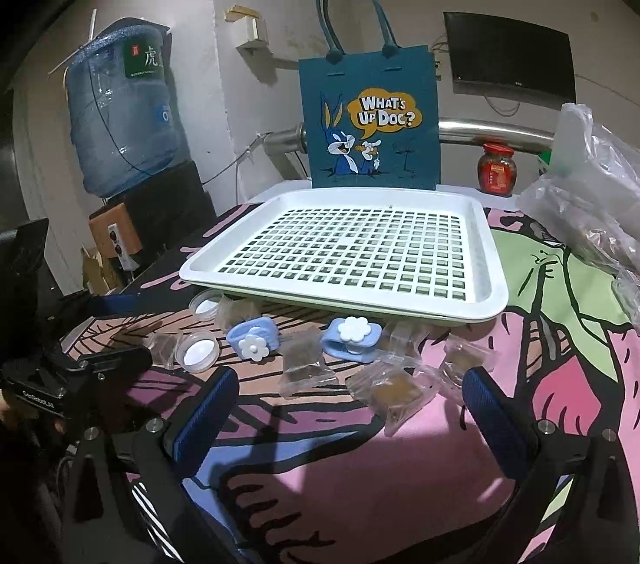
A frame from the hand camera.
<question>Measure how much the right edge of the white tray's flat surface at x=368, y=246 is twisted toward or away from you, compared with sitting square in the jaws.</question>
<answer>toward by 6°</answer>
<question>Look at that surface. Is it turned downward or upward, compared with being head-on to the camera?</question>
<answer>up</answer>
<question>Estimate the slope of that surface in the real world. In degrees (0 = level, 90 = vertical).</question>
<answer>0°</answer>
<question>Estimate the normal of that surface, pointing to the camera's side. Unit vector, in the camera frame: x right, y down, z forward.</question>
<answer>x=-0.16, y=-0.81, z=-0.57</answer>
